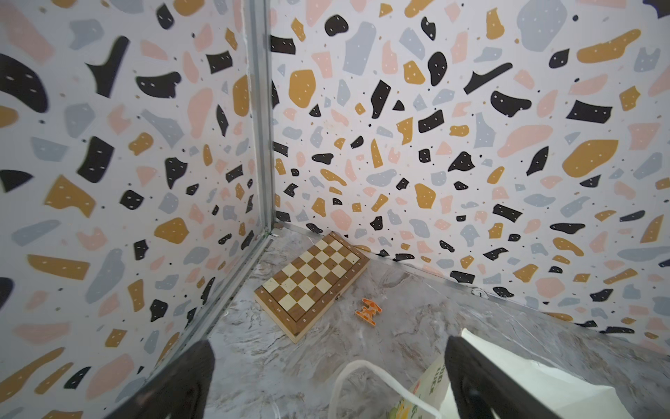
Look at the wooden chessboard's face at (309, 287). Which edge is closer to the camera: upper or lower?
the lower edge
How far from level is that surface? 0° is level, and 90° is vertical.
1°
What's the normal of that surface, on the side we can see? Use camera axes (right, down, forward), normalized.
(0.15, -0.77, -0.62)
